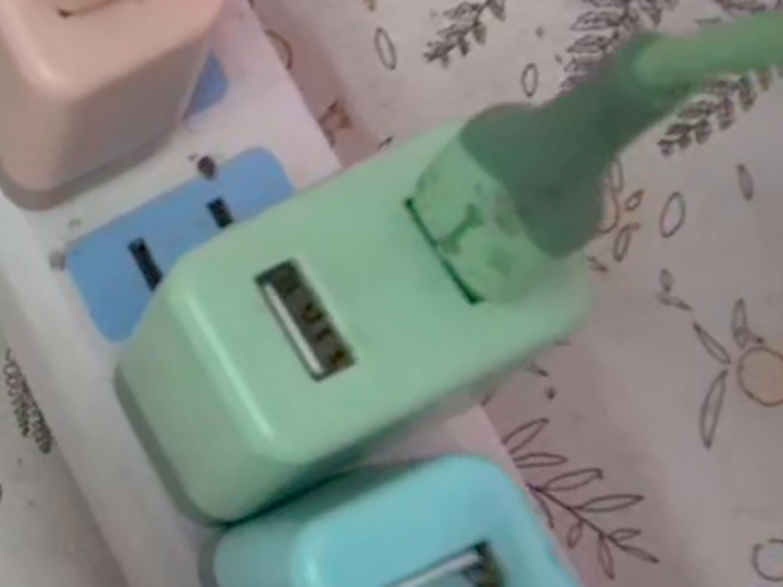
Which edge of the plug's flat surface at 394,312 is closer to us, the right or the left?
Left
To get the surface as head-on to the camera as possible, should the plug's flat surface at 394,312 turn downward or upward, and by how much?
Turn it down by 15°
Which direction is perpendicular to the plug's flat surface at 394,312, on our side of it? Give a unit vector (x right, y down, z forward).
(0.28, -0.26, -0.92)
